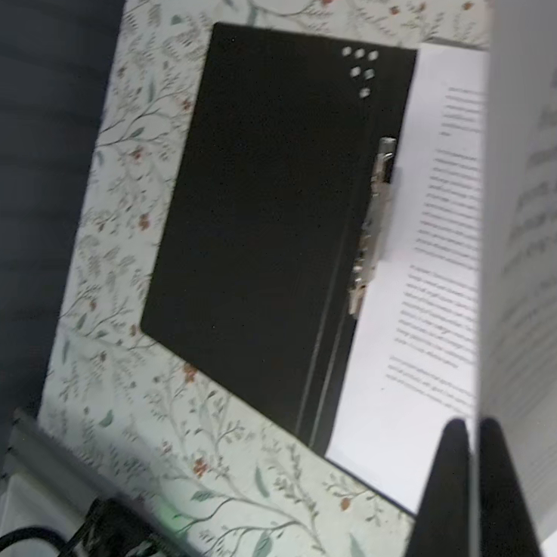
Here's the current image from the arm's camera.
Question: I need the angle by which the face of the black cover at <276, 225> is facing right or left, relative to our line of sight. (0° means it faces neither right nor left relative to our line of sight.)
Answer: left by 48 deg

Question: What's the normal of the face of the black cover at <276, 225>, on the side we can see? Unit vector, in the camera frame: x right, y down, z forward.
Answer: (-0.74, 0.02, -0.67)

